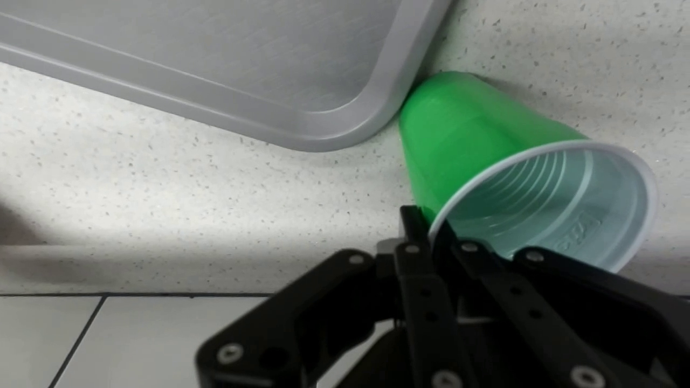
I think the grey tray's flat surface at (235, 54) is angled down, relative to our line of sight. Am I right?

yes

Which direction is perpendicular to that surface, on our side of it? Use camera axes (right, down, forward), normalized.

(-0.02, 0.63, -0.78)

